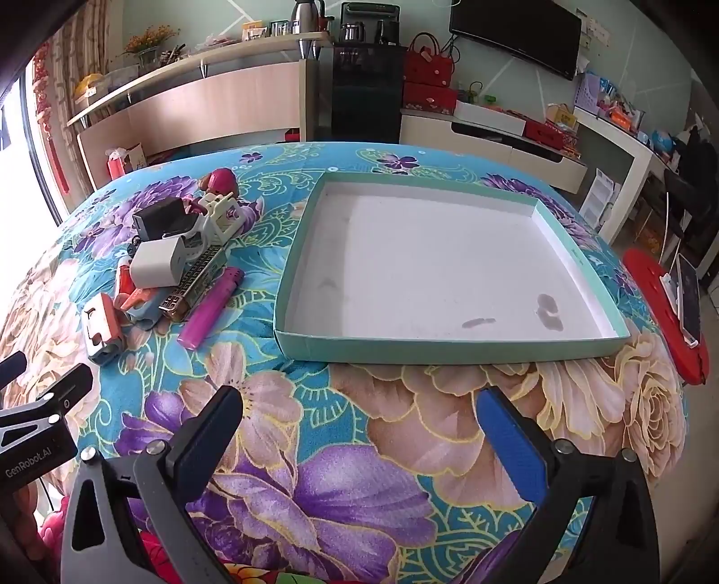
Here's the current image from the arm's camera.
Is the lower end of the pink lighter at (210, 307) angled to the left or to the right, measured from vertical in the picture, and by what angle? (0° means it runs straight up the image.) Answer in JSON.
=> {"direction": "left", "degrees": 34}
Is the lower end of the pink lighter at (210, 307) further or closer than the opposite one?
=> Closer
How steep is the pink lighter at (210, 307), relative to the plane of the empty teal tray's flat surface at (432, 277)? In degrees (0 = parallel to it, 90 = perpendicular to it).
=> 1°
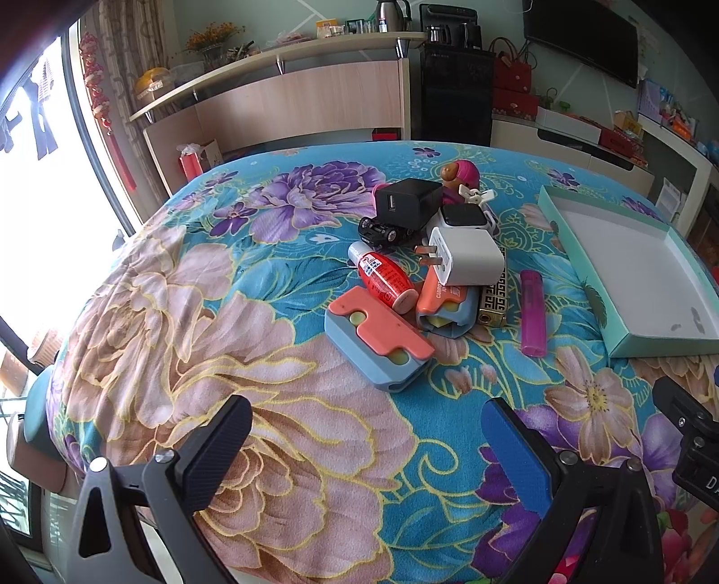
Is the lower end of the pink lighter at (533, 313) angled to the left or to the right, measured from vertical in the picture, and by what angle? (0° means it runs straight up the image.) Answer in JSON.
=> {"direction": "none", "degrees": 0}
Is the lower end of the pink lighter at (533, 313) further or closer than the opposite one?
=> Closer
